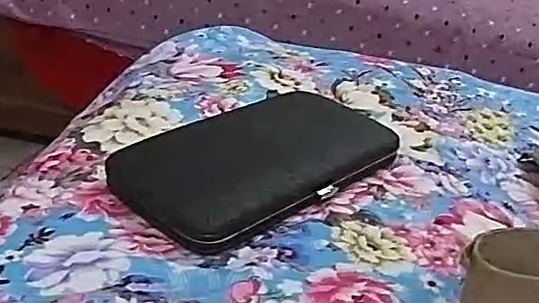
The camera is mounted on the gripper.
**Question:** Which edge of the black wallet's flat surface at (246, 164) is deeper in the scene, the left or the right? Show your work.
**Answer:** Normal (right, down, forward): (0.14, -0.85, -0.51)
Result: the right edge

